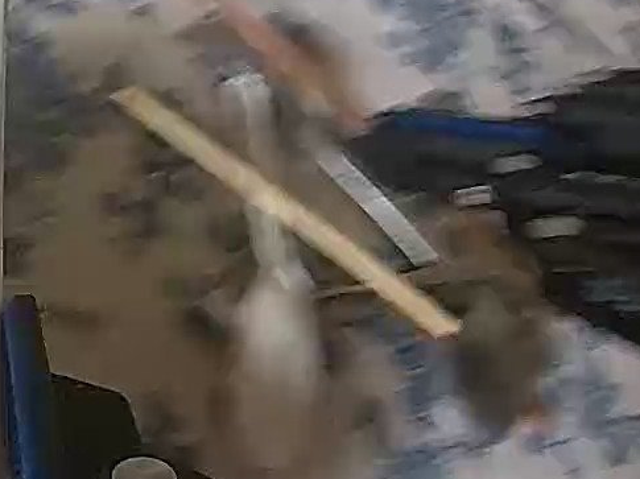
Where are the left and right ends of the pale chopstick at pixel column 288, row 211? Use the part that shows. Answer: column 117, row 89 and column 455, row 335
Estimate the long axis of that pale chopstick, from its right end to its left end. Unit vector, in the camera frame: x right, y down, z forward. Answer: (-0.81, -0.58, -0.07)
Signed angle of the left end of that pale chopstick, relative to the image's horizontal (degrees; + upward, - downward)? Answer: 36
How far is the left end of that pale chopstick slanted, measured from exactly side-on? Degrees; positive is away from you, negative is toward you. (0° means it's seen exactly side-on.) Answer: -1
